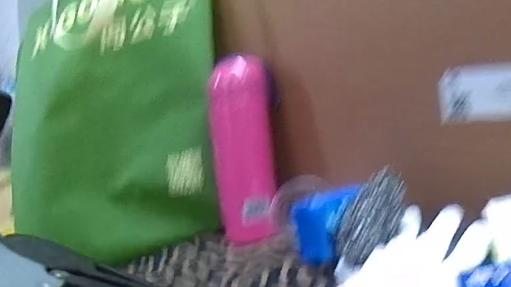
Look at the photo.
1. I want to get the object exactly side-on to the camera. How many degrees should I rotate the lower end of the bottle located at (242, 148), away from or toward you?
0°
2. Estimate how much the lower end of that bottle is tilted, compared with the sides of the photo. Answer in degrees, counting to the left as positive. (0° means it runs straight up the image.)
-6
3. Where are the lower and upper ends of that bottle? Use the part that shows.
(254, 242) and (235, 54)
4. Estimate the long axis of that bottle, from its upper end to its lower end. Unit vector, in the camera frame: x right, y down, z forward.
x=0.13, y=0.99, z=-0.01
